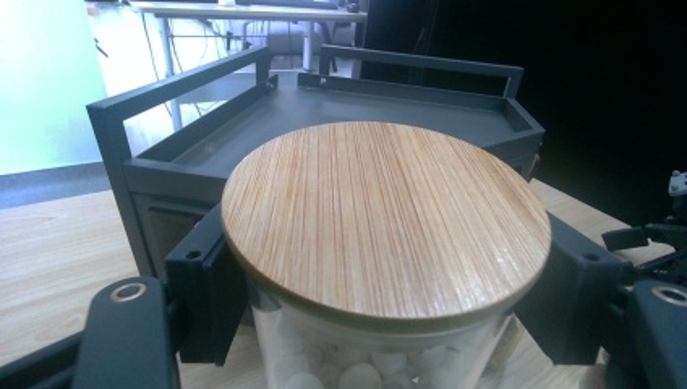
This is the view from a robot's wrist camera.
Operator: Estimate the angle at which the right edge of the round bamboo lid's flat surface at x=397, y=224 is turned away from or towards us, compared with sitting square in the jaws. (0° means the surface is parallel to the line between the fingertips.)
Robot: 3 degrees away
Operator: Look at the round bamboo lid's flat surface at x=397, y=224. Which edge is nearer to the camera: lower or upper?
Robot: Lower
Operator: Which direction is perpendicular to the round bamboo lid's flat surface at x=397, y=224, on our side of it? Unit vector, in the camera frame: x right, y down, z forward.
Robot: x=0.04, y=-0.80, z=-0.59
